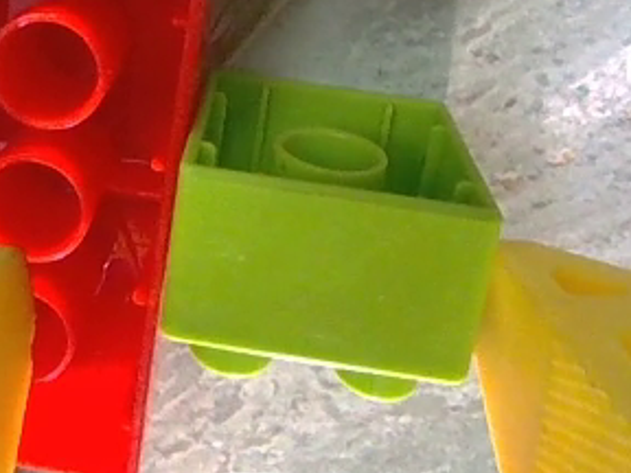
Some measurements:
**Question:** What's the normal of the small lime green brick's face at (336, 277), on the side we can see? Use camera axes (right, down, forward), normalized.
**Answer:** (0.04, 0.45, -0.89)

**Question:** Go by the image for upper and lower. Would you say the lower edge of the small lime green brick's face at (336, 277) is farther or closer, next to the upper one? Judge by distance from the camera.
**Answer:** Farther

